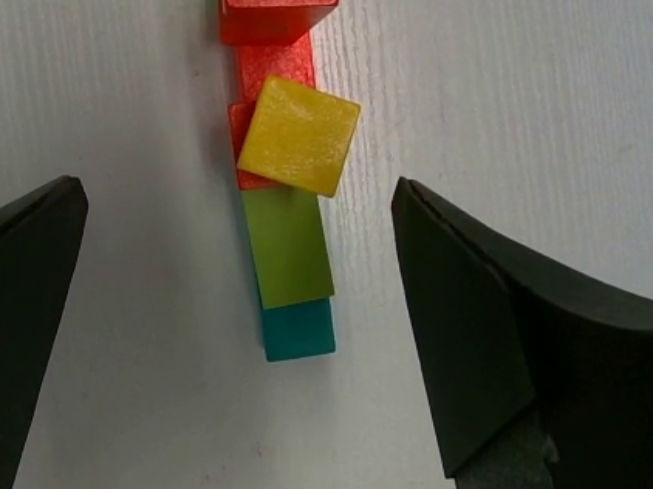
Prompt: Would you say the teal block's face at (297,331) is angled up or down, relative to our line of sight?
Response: Down

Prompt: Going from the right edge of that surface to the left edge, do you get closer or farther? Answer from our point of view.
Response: Closer

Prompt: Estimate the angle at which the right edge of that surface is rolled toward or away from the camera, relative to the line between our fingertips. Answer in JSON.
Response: {"direction": "away", "degrees": 5}

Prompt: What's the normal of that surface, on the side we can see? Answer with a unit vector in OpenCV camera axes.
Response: [0.19, 0.26, -0.95]

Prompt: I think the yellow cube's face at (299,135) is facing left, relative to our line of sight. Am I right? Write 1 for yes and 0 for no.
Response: 0

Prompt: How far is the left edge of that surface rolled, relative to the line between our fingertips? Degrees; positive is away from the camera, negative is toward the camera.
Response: -5

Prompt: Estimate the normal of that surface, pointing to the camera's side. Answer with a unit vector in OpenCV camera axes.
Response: [0.19, 0.15, -0.97]

